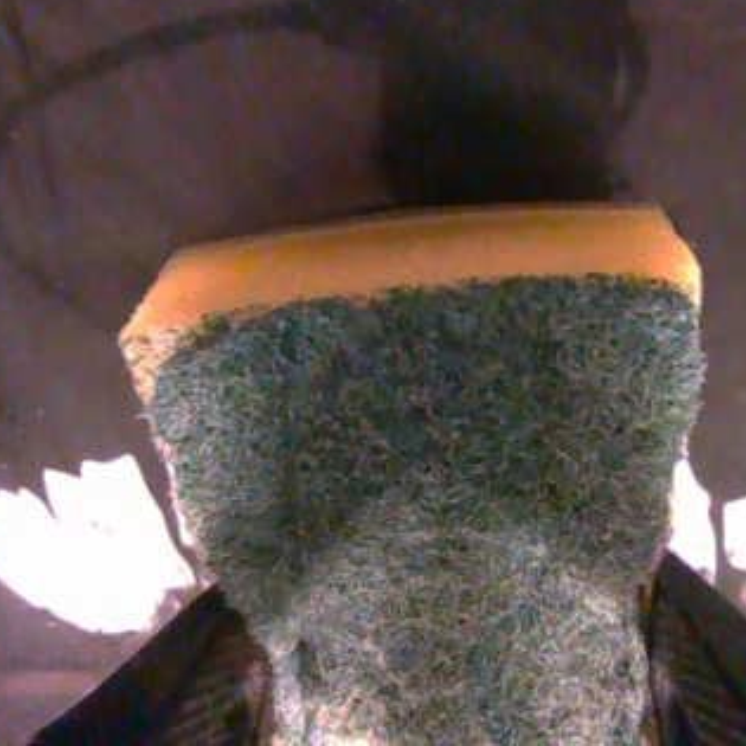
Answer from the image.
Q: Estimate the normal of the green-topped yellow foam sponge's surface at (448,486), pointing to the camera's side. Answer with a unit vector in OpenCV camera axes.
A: [-0.11, 0.39, -0.91]
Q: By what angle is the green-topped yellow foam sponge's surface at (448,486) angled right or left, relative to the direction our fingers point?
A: 0 degrees.
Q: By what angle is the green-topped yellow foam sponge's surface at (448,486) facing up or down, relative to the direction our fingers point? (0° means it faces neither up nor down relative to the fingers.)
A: 7 degrees up.
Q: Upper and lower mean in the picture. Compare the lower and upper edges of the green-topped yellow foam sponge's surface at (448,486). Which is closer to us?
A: The upper edge.
